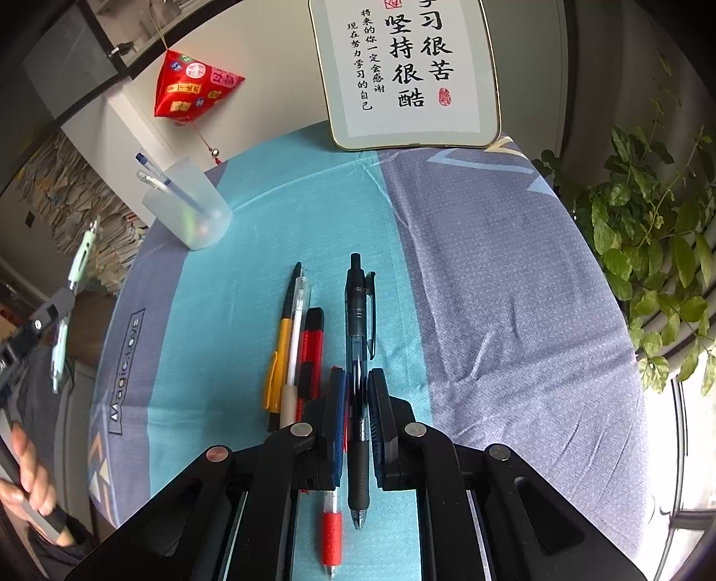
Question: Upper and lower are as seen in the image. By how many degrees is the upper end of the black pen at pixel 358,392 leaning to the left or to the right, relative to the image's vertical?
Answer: 0°.

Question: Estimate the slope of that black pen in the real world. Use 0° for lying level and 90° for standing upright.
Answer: 7°.

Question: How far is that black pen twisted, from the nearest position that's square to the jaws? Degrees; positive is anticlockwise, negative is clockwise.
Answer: -1

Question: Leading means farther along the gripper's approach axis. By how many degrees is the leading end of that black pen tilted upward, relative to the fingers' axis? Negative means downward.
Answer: 54

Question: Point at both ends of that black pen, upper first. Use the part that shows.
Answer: 359,253 and 357,528

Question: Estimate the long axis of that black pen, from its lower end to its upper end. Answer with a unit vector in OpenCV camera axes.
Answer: (0.01, -0.91, 0.41)

